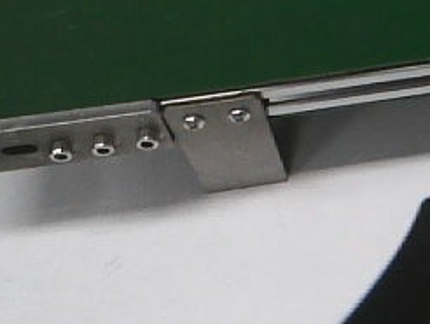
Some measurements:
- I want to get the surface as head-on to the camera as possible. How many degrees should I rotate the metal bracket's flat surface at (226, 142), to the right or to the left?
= turn it left by 4 degrees
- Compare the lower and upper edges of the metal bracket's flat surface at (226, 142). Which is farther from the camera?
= lower
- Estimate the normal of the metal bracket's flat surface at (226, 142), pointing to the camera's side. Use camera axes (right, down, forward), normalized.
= x=0.03, y=0.89, z=-0.46
